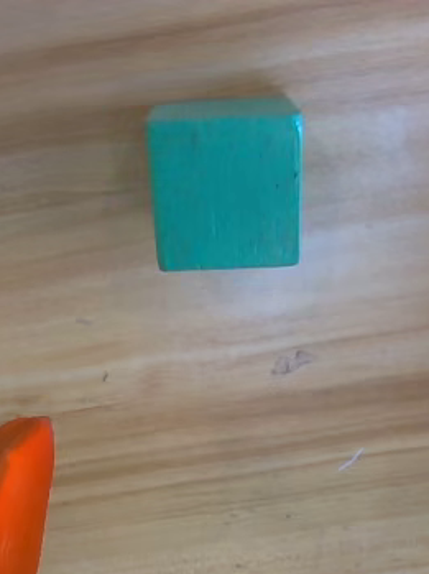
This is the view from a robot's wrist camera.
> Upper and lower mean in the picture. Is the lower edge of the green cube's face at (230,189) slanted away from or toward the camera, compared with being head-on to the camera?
Away from the camera.
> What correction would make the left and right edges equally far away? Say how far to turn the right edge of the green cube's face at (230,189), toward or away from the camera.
Turn it 1° toward the camera.
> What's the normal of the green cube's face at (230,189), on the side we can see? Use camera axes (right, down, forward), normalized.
(0.00, 0.35, -0.94)
